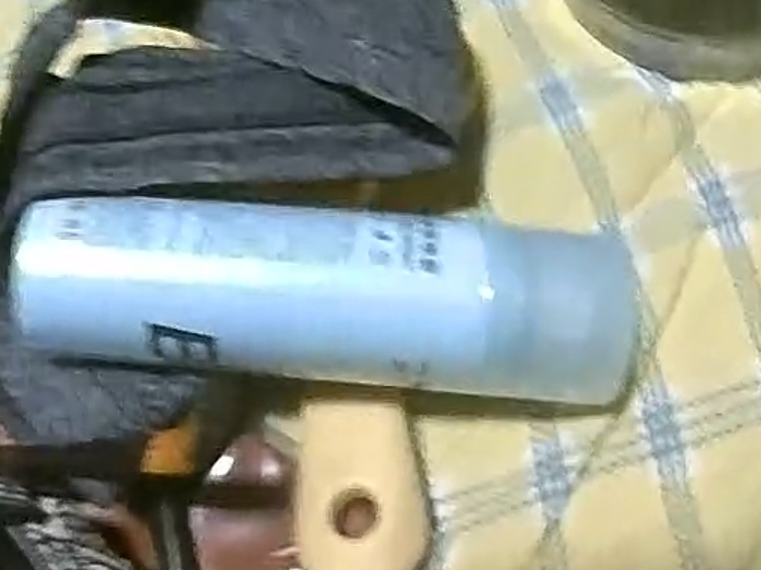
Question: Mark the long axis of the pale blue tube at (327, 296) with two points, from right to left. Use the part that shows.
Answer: (638, 328) and (11, 273)

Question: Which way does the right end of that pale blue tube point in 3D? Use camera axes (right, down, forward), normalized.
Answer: (0.99, 0.08, 0.07)

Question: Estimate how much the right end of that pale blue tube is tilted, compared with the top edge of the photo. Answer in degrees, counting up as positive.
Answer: -5

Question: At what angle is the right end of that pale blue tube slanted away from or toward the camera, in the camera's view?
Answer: 1° away from the camera

